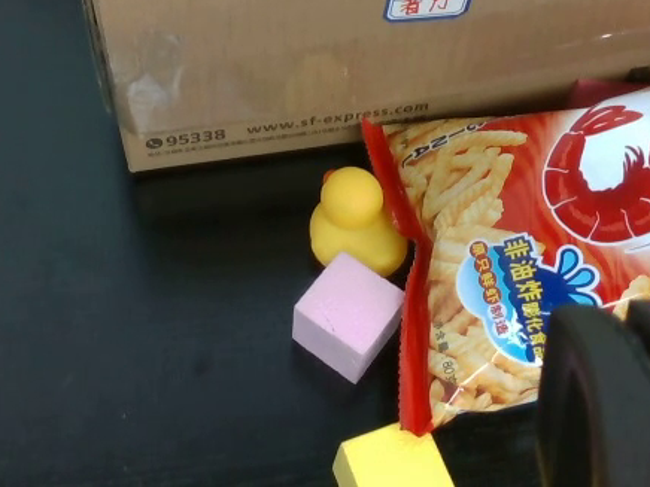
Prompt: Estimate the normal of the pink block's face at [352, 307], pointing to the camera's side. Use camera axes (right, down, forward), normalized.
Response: (0.02, -0.48, -0.88)

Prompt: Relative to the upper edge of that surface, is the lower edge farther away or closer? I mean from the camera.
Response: closer

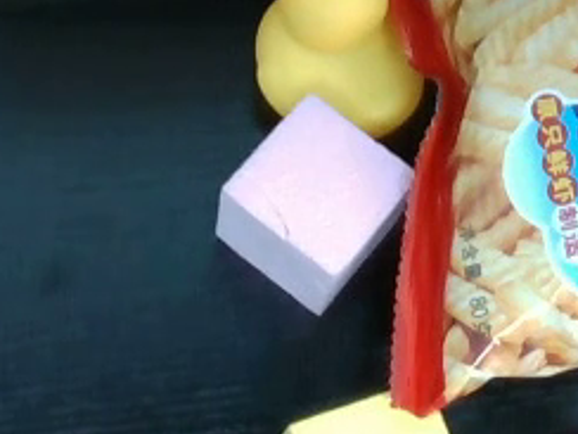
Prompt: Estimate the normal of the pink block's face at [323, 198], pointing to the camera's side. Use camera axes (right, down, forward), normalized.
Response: (0.04, -0.36, -0.93)

